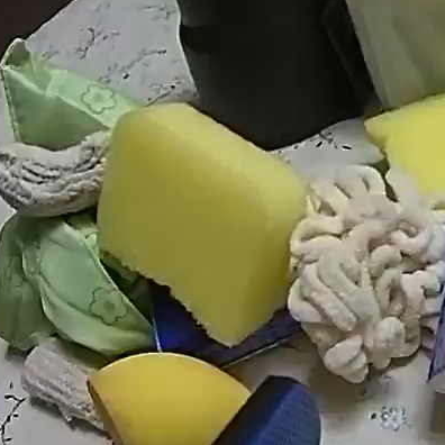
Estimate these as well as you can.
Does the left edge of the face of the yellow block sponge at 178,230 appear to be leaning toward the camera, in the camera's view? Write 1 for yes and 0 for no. 0
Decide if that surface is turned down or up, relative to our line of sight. Down
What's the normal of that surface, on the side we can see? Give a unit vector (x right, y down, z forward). [-0.57, 0.26, -0.78]
